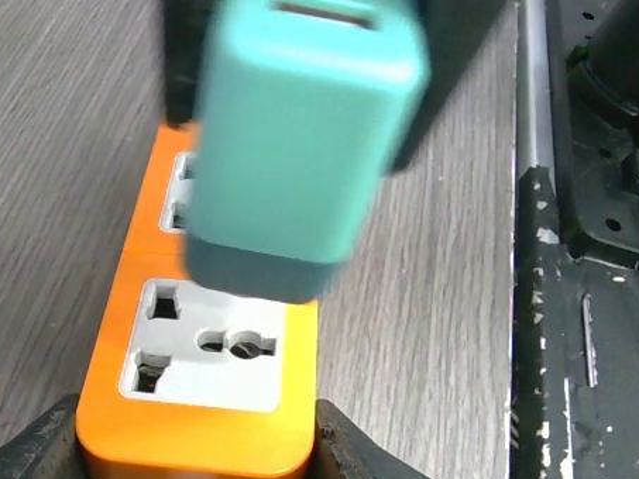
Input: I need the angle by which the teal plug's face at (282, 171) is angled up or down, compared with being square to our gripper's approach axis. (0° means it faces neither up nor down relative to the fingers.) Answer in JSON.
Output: {"direction": "down", "degrees": 4}
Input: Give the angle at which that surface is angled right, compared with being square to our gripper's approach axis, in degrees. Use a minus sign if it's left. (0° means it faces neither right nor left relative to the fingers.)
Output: -6
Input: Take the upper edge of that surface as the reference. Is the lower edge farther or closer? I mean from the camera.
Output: Farther.
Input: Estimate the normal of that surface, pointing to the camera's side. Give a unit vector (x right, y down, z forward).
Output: x=0.01, y=0.69, z=-0.72
